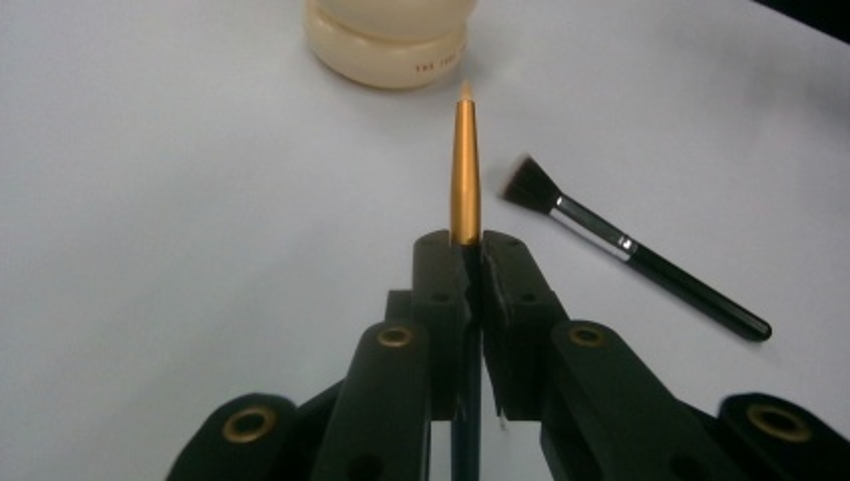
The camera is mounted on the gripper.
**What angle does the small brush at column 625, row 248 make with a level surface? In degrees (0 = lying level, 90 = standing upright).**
1 degree

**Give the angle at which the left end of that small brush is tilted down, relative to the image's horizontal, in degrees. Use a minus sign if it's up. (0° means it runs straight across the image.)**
-33

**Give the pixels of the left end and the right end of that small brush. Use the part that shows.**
column 511, row 176 and column 767, row 339

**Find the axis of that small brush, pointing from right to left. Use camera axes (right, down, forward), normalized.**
(-0.81, -0.56, 0.16)

